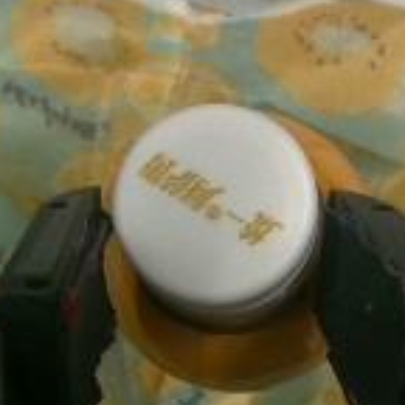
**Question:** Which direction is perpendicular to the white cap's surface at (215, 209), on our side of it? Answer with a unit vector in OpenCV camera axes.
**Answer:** [-0.01, -0.16, -0.99]

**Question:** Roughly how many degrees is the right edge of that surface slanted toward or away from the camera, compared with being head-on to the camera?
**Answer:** away by 1 degree

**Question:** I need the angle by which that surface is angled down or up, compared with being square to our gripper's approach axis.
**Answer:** up by 25 degrees

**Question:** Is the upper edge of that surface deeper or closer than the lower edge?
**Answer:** deeper

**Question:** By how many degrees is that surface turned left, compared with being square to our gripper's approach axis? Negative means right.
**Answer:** 5

